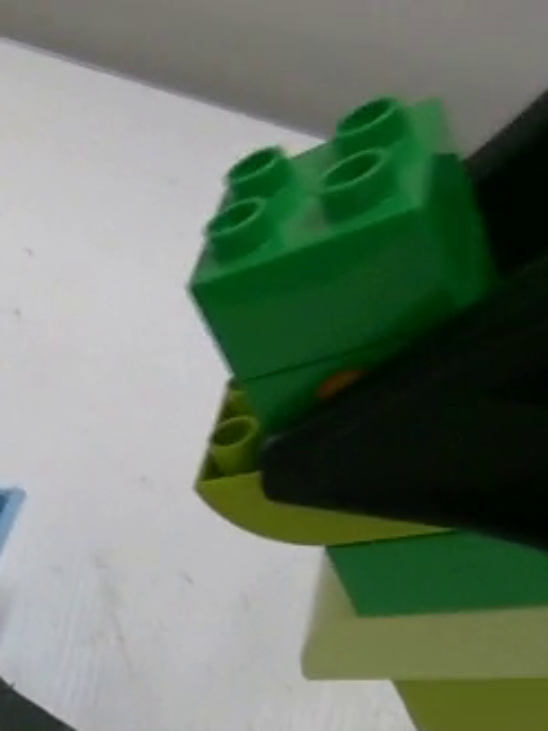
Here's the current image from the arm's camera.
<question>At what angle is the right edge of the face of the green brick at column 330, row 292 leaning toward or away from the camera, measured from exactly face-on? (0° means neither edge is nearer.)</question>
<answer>toward by 5 degrees</answer>
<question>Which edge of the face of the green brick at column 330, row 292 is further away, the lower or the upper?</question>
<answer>lower</answer>
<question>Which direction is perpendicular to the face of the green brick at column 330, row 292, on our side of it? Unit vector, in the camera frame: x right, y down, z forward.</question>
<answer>[-0.11, 0.59, -0.80]</answer>
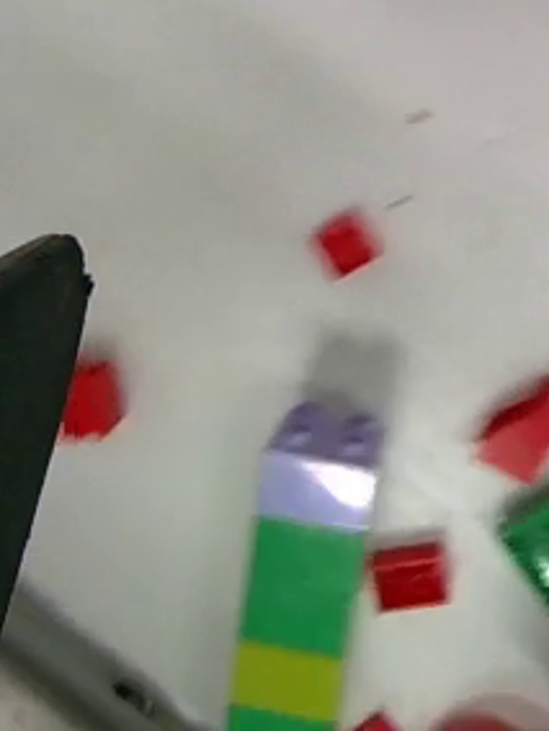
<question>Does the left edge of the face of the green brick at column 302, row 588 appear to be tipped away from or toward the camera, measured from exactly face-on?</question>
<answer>away</answer>
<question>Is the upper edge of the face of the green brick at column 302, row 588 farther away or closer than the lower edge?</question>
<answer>closer</answer>
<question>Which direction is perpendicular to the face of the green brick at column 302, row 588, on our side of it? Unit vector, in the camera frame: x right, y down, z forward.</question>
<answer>[-0.22, 0.31, -0.93]</answer>
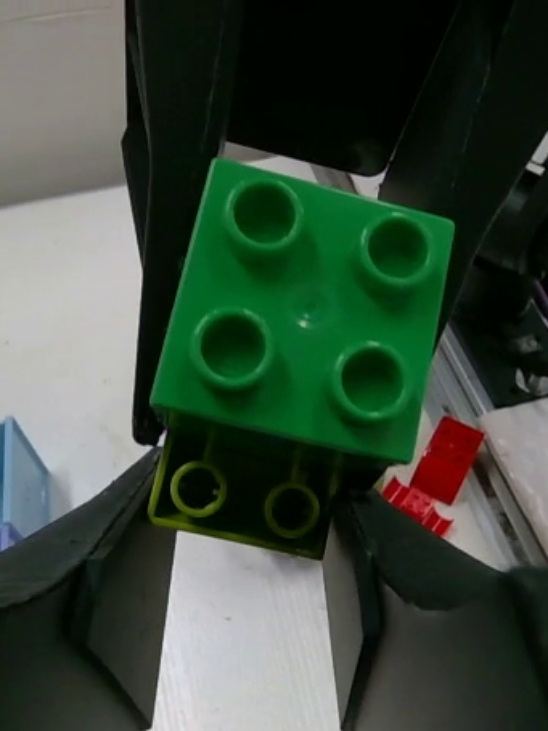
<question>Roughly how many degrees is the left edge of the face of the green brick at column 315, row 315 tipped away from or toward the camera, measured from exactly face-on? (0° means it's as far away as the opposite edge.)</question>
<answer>toward by 4 degrees</answer>
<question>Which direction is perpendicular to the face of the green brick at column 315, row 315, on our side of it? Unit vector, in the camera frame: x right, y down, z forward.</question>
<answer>[0.00, -0.07, -1.00]</answer>
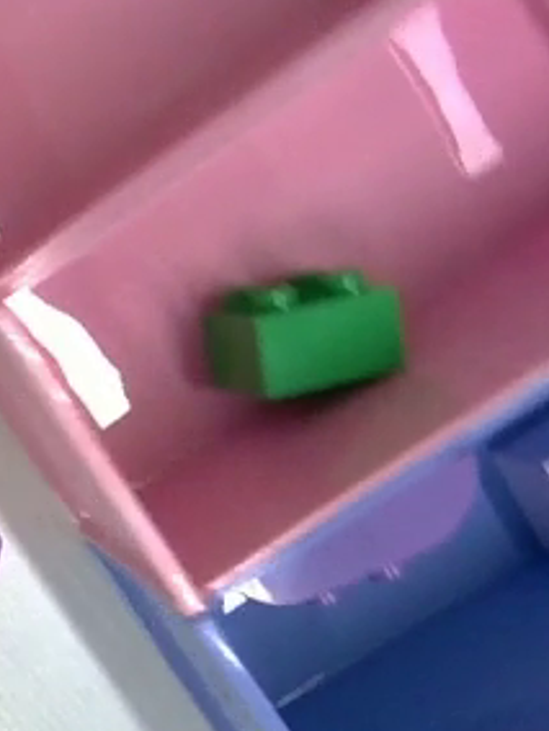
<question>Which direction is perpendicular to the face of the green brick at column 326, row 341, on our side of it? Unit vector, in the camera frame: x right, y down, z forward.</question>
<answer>[0.43, 0.06, -0.90]</answer>
